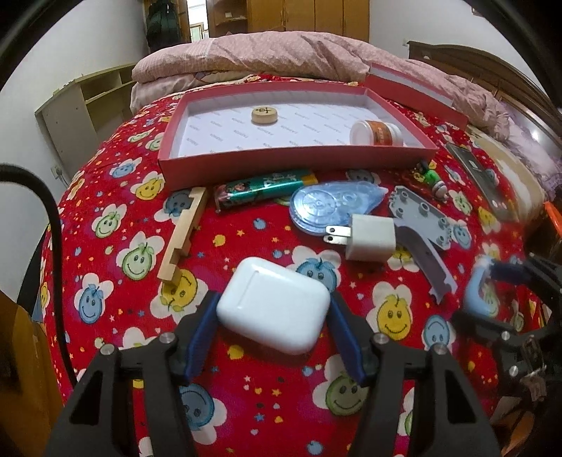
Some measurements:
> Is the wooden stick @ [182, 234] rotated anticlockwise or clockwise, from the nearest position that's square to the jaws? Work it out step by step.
Ends: upper [204, 187]; lower [164, 282]
Axis, lower to upper (right, down, forward): x=0.16, y=-0.83, z=0.54
Fingers: x=-0.05, y=-0.21, z=0.98
Result: Clockwise
